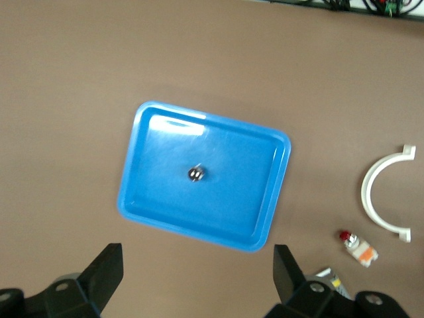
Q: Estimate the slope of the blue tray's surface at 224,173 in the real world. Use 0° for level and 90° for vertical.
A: 0 deg.
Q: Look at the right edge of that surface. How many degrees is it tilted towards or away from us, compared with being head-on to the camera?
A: Towards us by 1 deg.
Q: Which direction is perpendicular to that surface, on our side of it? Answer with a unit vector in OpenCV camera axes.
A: [-0.08, 0.06, -1.00]
